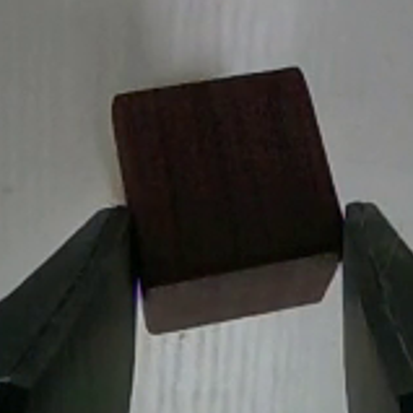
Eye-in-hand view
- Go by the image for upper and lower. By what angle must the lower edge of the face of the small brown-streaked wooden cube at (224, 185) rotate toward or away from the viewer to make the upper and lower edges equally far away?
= turn it away from the viewer by 18°
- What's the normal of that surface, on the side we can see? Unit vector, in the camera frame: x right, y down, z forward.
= (0.04, -0.28, -0.96)
